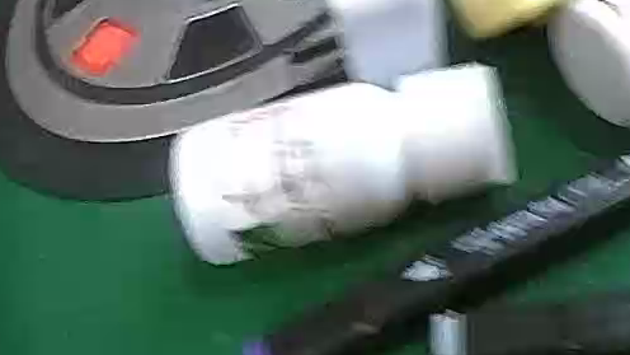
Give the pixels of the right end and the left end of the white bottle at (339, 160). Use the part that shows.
(506, 116) and (175, 209)

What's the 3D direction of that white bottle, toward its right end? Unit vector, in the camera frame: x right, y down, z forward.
[0.96, -0.26, -0.07]

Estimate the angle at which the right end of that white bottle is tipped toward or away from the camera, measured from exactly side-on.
2° toward.

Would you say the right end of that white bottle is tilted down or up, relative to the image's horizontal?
Up.

